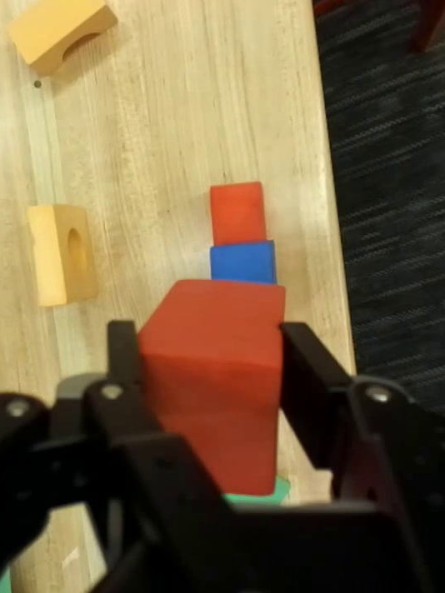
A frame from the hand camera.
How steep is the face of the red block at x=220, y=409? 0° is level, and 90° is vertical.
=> 10 degrees
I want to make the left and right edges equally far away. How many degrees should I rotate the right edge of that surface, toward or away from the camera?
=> turn it away from the camera by 2 degrees
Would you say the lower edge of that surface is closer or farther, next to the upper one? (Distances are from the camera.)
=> farther
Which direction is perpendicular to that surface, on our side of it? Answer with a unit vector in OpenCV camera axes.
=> (-0.02, 0.23, -0.97)
